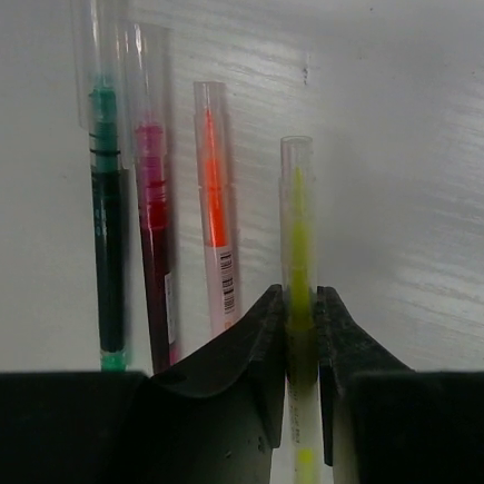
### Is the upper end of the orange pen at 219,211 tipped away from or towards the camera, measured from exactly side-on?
towards

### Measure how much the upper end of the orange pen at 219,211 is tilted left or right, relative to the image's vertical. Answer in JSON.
{"direction": "left", "degrees": 3}

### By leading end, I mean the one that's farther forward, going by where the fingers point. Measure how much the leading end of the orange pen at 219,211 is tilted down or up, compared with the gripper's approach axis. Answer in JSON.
{"direction": "up", "degrees": 59}

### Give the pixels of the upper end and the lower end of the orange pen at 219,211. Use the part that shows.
211,81 and 226,335

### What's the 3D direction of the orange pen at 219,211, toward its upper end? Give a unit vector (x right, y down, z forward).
x=-0.04, y=-0.95, z=-0.32

